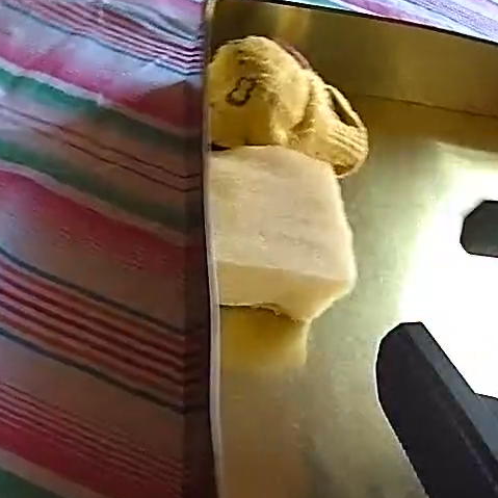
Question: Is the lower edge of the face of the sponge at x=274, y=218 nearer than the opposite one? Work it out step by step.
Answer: Normal (right, down, forward): x=0.25, y=-0.59, z=-0.77
Result: yes

